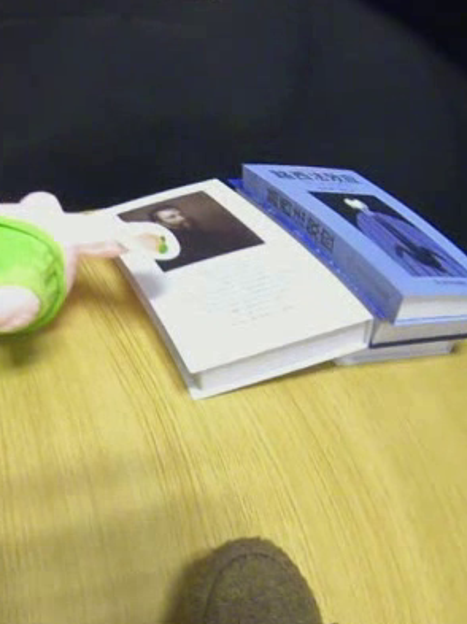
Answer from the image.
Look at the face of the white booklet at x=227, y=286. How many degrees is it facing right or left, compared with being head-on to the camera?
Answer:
Left by 5°
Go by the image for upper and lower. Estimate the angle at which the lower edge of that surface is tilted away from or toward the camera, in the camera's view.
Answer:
Toward the camera by 49°
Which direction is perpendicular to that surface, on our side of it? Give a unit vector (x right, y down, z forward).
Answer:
(-0.04, -0.71, -0.70)
